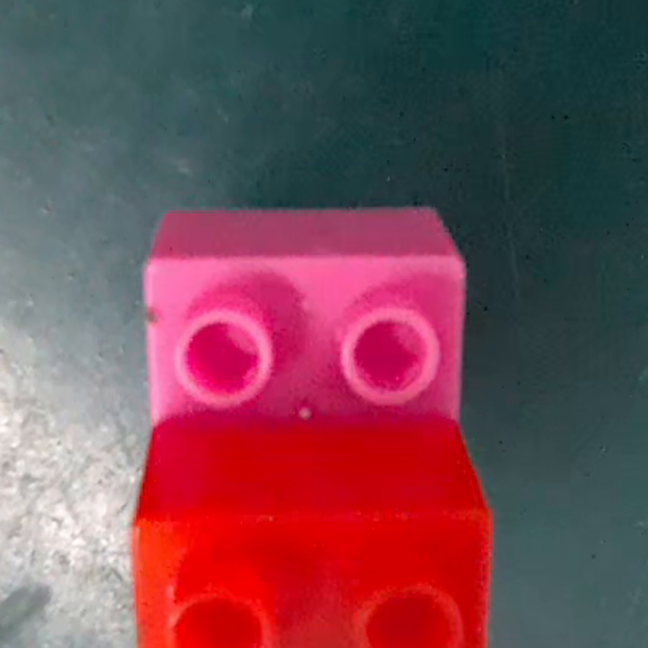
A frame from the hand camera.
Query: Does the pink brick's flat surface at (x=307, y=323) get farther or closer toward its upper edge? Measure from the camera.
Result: Closer.
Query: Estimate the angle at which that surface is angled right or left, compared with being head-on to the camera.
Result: 1° right.
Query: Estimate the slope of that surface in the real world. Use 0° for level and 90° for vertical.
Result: 6°.
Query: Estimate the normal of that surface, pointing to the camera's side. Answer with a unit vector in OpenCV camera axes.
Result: x=0.03, y=0.22, z=-0.97
